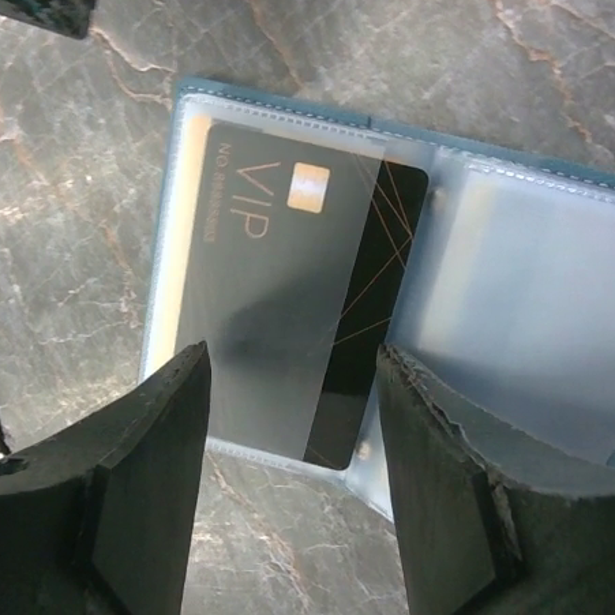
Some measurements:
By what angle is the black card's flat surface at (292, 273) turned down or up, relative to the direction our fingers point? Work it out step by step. Normal (right, down, forward): x=-0.25, y=0.29, z=-0.92
Fingers: x=-0.01, y=-0.79, z=0.61
Result: up by 35°
